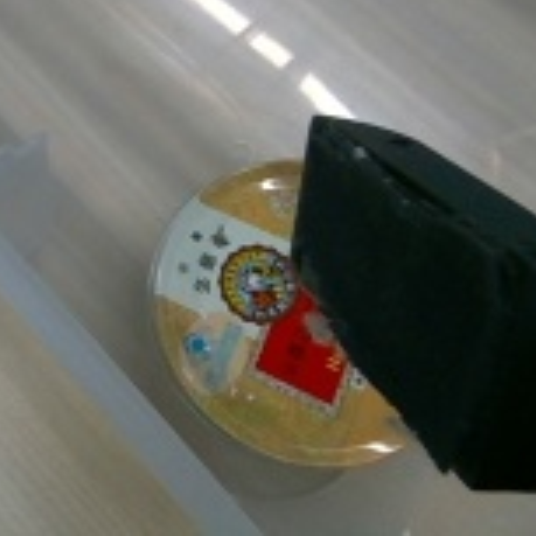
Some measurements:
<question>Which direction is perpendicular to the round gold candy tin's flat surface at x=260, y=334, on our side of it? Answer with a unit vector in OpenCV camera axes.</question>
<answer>(0.22, -0.16, -0.96)</answer>
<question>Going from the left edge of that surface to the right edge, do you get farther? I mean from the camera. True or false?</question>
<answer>true</answer>
